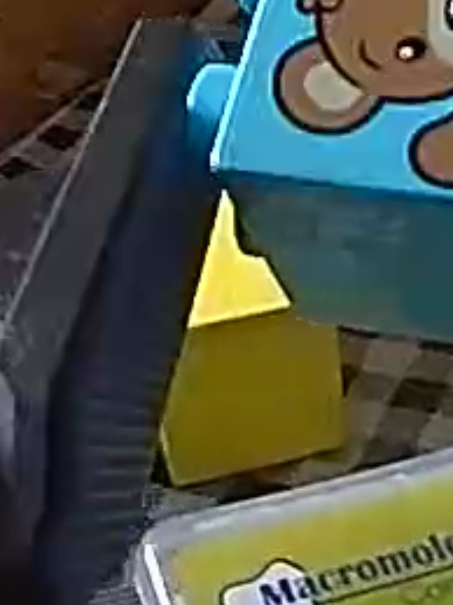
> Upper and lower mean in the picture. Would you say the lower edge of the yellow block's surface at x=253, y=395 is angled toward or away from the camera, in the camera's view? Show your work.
Normal (right, down, forward): (0.23, 0.62, -0.75)
Result: away
